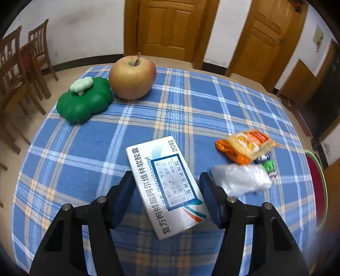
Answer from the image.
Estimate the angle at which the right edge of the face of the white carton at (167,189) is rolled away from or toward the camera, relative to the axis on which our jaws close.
7° away from the camera
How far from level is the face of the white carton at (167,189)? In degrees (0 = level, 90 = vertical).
1°
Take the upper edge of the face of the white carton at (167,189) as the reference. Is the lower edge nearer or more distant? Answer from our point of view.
nearer
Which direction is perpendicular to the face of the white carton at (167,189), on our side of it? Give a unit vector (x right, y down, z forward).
[0.14, -0.57, -0.81]
